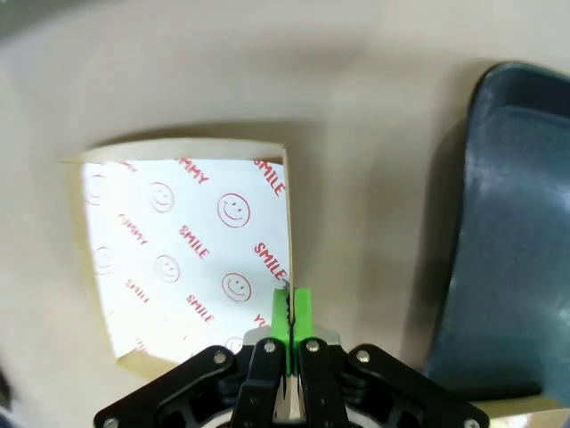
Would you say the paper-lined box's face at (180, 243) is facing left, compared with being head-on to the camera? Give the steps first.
Normal (right, down, forward): [-0.15, 0.27, -0.95]
Result: Yes
